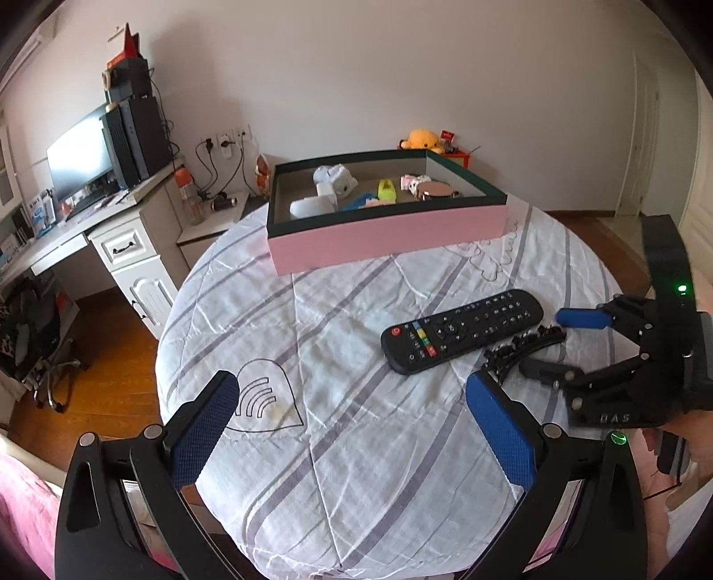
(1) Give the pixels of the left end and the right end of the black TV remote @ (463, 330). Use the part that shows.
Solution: (384, 357) and (539, 300)
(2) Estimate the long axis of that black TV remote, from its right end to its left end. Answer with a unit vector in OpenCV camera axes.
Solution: (-0.96, 0.25, -0.15)
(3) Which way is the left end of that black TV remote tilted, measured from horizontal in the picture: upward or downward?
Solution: down
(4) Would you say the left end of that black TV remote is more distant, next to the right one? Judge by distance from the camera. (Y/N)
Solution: N
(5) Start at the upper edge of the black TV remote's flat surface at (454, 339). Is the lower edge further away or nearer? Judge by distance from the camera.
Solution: nearer
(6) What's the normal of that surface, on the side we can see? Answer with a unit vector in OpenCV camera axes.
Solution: (-0.08, -0.73, -0.67)
